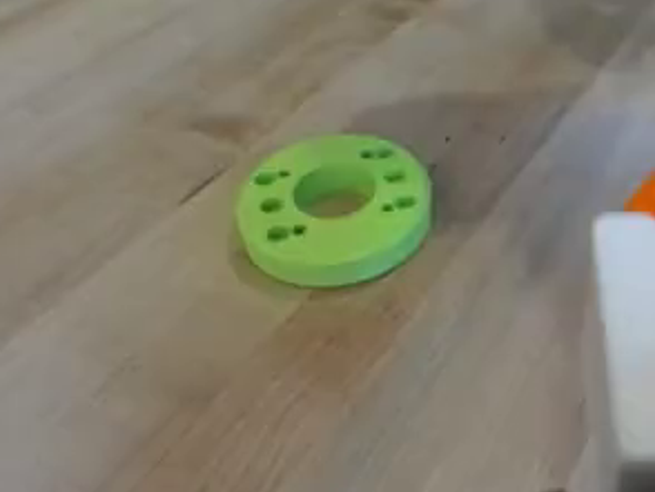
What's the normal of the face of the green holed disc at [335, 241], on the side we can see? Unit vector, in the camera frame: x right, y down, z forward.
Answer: (-0.13, -0.68, -0.72)
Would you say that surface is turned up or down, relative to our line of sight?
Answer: Up
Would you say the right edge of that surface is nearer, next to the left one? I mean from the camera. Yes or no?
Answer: Yes
